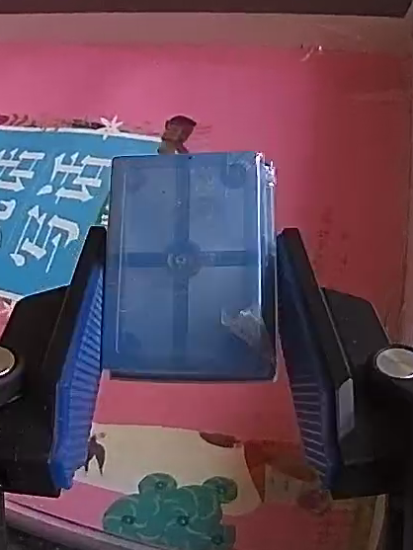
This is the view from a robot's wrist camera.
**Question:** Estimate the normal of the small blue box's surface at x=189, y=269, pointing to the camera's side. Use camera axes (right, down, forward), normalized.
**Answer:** (-0.16, -0.11, -0.98)

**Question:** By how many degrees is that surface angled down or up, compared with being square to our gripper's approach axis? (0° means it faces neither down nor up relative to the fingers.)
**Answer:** up by 38°

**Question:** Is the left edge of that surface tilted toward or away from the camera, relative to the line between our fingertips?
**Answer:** away from the camera

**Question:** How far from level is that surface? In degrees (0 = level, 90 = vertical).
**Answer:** 23°

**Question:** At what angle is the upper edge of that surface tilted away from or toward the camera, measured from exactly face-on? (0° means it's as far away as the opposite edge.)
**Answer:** away from the camera by 7°

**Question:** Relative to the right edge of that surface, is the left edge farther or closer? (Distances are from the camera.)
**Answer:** farther

